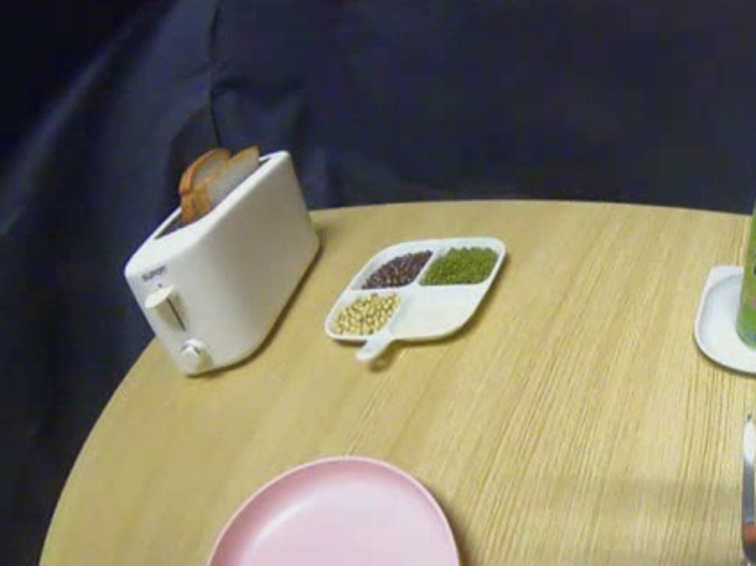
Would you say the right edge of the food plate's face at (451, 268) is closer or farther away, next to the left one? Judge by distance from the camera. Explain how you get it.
Normal (right, down, forward): (-0.32, -0.79, -0.51)
Result: Closer

